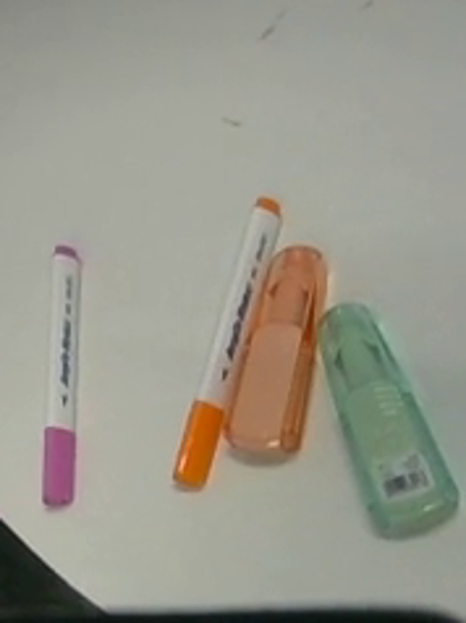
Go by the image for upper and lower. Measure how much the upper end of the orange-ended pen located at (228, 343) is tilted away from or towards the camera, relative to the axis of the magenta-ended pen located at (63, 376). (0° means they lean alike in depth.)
8° towards.
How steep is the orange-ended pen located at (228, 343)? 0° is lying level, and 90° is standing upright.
2°.
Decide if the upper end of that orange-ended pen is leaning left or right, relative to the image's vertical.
Right.
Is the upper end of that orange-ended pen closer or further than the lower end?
Further.
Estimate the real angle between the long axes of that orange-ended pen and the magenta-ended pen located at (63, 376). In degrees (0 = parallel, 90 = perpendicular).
19°.
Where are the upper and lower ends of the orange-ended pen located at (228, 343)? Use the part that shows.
(272, 197) and (184, 487)
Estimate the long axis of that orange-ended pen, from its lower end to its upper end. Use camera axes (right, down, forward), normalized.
(0.25, -0.86, 0.44)
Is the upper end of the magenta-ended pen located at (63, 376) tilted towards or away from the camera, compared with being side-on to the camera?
Away.
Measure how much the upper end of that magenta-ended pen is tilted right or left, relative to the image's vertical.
3° right.
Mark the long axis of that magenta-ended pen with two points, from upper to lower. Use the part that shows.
(68, 247) and (57, 506)
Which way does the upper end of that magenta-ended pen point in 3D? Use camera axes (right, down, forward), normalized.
(-0.05, -0.83, 0.56)
